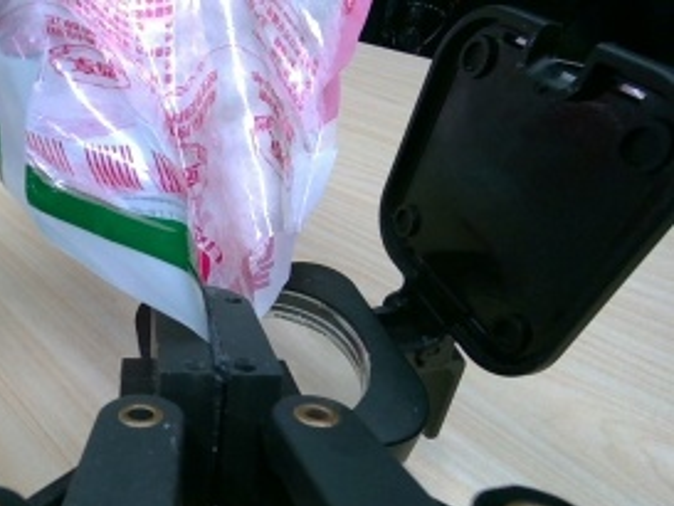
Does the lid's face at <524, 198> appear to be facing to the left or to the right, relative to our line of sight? Left.
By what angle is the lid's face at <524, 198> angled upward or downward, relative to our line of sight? Down by 2 degrees.
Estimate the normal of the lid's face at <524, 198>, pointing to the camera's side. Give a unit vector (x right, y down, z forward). (-0.90, 0.06, -0.44)
